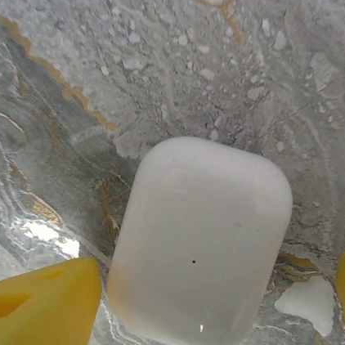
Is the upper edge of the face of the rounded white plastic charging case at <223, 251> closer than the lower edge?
Yes

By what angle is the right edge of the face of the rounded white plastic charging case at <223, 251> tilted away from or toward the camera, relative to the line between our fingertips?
1° toward

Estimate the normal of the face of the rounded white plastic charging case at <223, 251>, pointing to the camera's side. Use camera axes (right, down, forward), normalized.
(-0.15, 0.16, -0.97)

